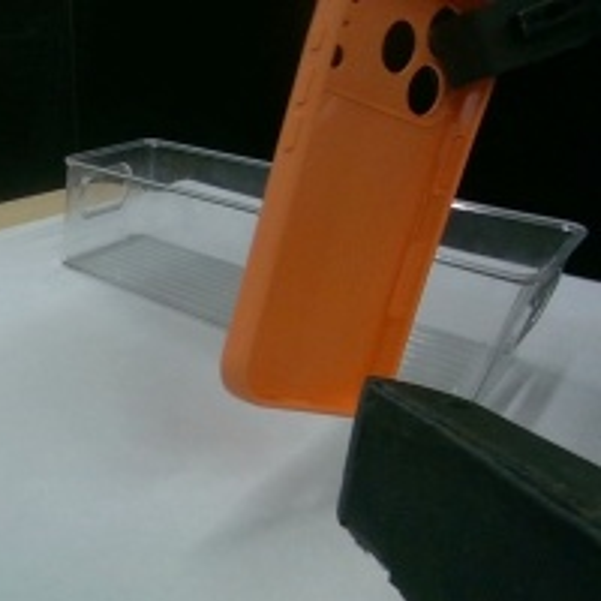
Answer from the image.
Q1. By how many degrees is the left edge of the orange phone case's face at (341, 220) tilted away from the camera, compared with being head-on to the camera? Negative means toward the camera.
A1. -44

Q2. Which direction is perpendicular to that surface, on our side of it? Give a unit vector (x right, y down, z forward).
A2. [0.65, 0.19, -0.74]

